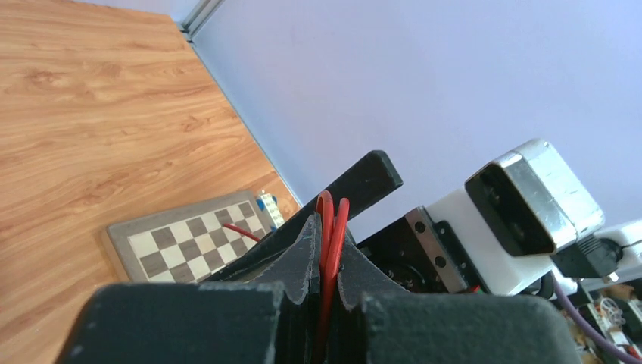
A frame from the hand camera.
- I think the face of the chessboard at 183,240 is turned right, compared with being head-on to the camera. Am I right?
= Yes
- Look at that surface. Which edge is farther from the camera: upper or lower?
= Upper
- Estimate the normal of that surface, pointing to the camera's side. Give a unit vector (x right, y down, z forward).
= x=0.75, y=-0.47, z=-0.47
